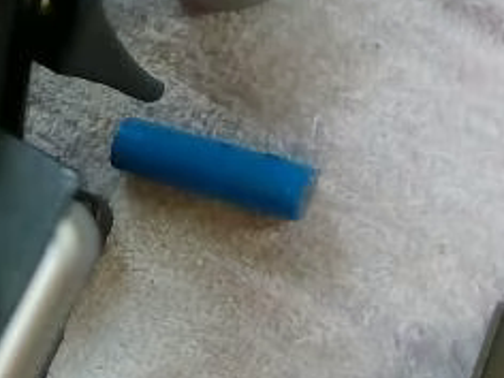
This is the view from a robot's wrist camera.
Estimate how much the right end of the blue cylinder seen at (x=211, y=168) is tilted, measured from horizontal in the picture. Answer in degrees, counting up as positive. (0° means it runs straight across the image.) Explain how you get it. Ends: right (x=312, y=196); left (x=113, y=140)
Result: -16
